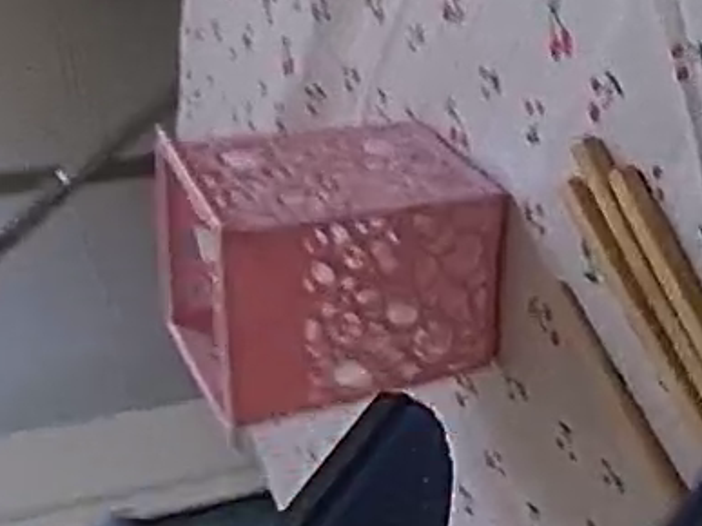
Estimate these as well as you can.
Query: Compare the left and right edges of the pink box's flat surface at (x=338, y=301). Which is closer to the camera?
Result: The left edge.
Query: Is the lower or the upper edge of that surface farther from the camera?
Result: The lower edge.
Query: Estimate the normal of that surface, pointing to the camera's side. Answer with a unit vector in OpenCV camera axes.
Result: [0.42, 0.45, -0.79]
